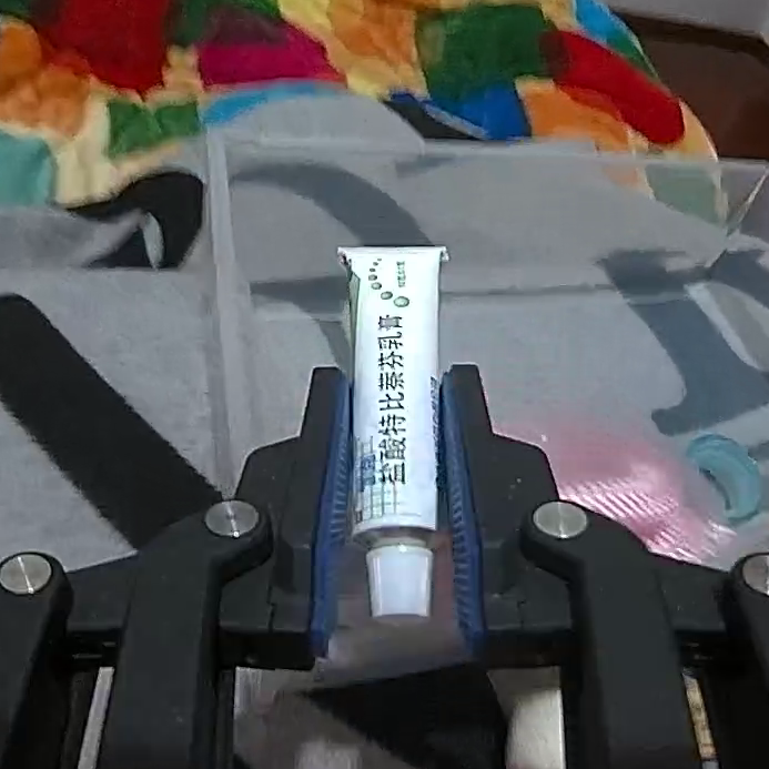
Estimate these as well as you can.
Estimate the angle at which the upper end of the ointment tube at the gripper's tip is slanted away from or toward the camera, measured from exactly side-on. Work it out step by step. Ends: upper 399,247; lower 396,619
Axis, lower to upper (right, down, forward): [0.02, -0.93, 0.38]
Result: 19° away
